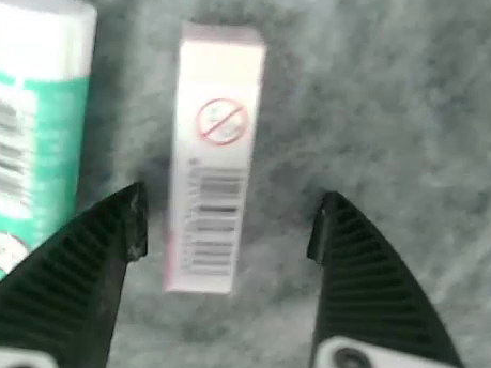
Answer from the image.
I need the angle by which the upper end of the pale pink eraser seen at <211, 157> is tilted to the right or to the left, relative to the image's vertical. right by 5 degrees
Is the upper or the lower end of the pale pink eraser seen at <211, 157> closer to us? upper
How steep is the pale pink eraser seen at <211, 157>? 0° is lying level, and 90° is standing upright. 1 degree
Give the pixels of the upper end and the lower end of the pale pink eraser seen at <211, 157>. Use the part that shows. <223, 25> and <199, 294>
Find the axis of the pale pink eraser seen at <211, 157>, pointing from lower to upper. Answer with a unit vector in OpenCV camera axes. (0.11, -0.86, -0.50)
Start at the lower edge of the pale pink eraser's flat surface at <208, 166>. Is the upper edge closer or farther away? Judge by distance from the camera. closer
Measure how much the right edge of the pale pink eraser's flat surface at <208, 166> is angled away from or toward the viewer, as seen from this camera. away by 4 degrees
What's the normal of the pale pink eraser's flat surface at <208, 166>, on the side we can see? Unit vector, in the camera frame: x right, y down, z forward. (0.13, 0.51, -0.85)
